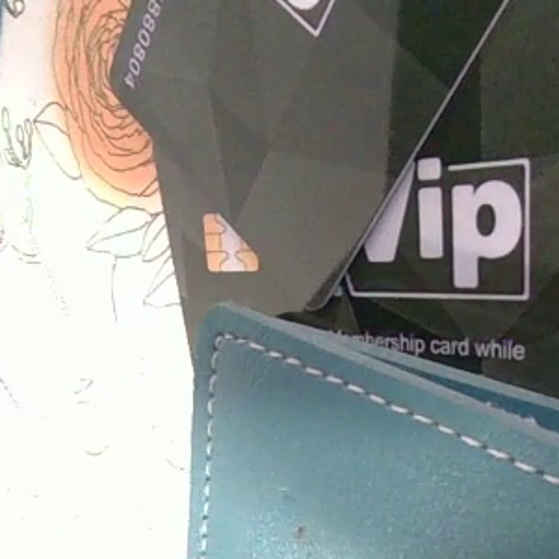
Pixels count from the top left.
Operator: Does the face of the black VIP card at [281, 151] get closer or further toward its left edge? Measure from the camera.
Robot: further
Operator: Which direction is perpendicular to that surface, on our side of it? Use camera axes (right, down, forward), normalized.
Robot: [-0.70, 0.10, -0.71]
